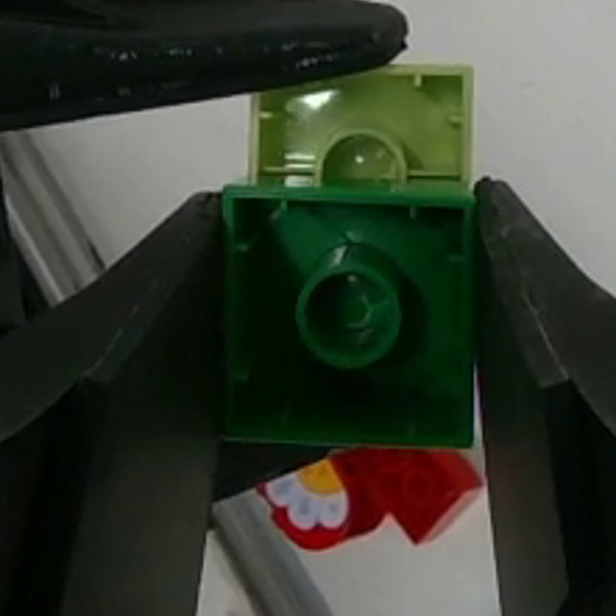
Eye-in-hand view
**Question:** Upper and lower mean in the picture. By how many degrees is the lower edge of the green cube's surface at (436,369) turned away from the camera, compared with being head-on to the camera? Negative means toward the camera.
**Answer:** 7

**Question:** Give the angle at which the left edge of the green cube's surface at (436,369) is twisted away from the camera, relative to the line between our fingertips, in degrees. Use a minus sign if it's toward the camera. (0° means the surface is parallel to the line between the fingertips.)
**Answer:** 2

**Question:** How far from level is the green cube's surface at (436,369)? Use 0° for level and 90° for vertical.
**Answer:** 27 degrees.

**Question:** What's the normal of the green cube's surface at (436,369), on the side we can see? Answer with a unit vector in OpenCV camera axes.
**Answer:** x=-0.12, y=0.07, z=-0.99

